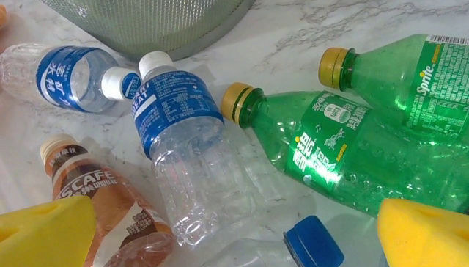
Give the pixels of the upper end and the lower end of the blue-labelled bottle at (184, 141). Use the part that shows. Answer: (152, 52) and (218, 234)
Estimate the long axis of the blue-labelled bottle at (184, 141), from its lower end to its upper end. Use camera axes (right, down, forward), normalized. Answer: (-0.39, -0.85, 0.36)
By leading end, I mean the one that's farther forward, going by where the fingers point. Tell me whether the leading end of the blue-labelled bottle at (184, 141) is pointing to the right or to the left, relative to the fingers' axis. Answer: left
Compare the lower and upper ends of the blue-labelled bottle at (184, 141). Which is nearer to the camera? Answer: lower
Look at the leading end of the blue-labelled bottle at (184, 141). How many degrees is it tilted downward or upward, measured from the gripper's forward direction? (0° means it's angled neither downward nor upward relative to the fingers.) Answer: up by 36°
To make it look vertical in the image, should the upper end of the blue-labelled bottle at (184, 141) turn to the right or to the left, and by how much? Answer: turn it right by 20°
